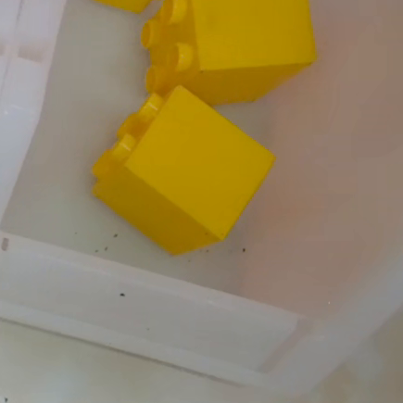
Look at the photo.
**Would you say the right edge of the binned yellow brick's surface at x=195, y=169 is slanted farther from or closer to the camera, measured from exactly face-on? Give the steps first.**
Normal (right, down, forward): [0.47, -0.21, -0.85]
Result: farther

